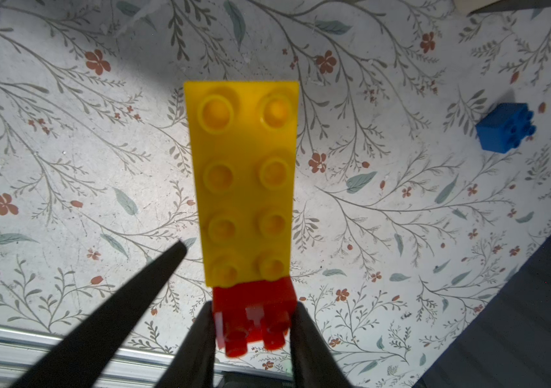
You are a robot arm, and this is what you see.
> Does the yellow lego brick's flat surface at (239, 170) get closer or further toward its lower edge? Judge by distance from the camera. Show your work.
Normal (right, down, forward): x=0.36, y=0.34, z=-0.87
Result: Further.
